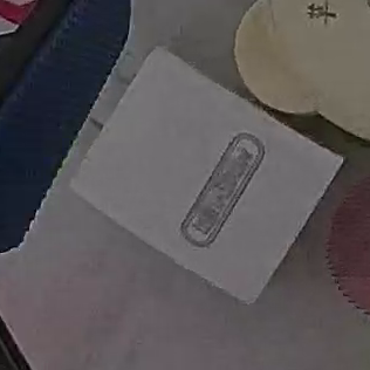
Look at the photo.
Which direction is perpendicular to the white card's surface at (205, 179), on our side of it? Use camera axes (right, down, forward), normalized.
[-0.25, 0.10, -0.96]
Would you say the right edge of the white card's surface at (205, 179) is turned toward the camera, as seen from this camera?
yes
